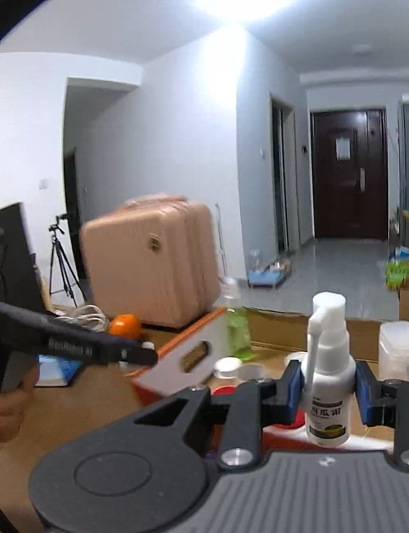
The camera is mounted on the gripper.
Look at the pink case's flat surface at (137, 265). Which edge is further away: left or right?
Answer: left
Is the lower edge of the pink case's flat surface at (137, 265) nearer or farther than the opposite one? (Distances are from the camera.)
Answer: farther
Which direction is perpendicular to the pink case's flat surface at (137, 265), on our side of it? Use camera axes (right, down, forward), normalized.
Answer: [-0.53, 0.27, -0.80]
